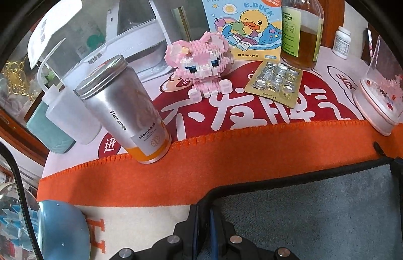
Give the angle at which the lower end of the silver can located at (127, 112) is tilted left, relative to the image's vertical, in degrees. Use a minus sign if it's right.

-33

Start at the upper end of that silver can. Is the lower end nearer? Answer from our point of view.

no

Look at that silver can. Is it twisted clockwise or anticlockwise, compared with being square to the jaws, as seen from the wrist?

anticlockwise

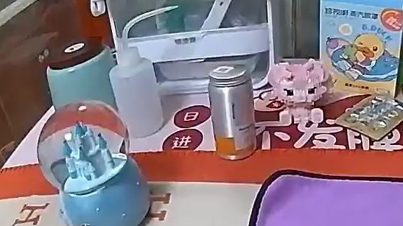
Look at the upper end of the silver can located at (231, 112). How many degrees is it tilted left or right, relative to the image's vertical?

5° left

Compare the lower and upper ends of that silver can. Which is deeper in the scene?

the lower end

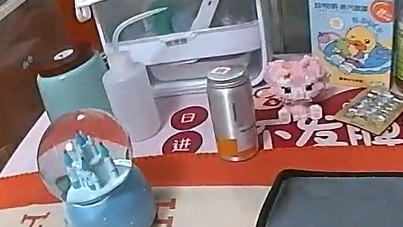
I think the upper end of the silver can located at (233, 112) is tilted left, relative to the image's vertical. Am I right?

yes

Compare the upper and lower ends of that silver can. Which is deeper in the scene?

the lower end

